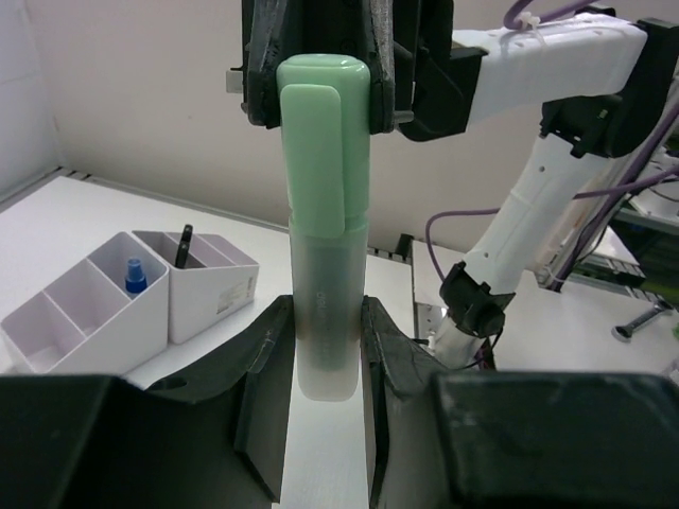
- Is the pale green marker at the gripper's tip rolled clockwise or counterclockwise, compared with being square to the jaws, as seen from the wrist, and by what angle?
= 2 degrees clockwise
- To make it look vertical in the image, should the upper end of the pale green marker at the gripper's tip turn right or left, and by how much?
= 0 degrees
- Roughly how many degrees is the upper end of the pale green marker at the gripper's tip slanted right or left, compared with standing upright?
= 12 degrees left
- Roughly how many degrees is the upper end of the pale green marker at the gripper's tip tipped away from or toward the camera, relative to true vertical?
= 1 degree toward
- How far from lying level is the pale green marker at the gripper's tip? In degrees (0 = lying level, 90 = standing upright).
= 78 degrees
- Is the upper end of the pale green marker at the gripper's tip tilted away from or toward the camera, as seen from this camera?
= toward
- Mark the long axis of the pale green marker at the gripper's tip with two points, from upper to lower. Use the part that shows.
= (x=327, y=55) and (x=328, y=400)
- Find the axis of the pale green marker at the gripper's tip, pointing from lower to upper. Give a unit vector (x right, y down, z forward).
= x=0.01, y=-0.81, z=-0.59
